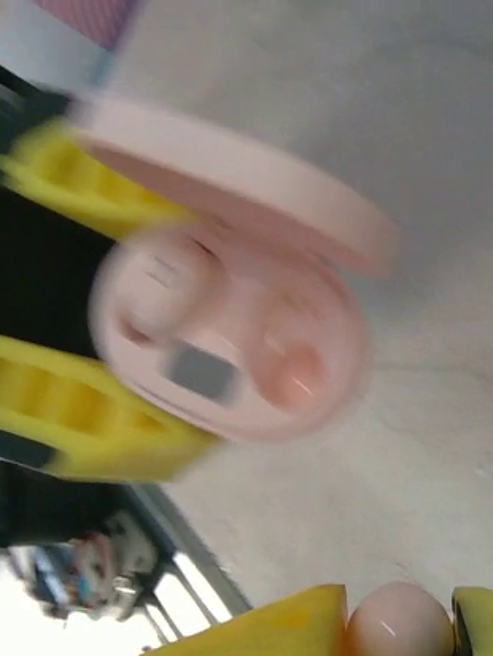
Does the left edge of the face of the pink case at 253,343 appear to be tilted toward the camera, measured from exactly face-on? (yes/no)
no
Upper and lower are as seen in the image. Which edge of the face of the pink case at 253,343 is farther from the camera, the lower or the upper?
the upper edge
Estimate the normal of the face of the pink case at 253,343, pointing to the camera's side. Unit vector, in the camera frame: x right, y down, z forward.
[-0.33, -0.16, -0.93]
